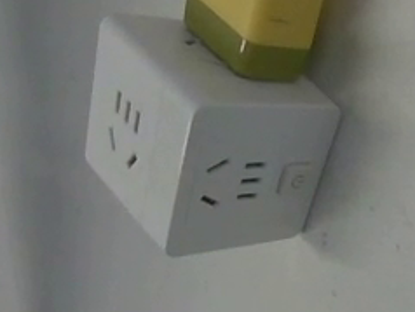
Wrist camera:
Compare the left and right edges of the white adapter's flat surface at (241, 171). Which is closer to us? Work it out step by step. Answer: Normal (right, down, forward): [0.45, 0.50, -0.73]
Result: the left edge
